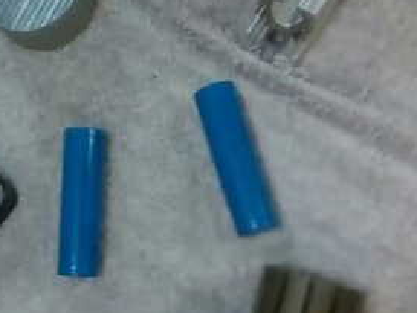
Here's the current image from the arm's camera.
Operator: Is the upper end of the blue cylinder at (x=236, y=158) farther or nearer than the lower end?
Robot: farther
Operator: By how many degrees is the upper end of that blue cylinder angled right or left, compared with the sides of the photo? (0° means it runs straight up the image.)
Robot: left by 16°
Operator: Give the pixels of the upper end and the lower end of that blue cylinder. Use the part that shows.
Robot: (x=215, y=82) and (x=258, y=233)
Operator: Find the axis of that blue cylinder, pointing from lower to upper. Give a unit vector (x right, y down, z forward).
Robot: x=-0.27, y=-0.94, z=0.20
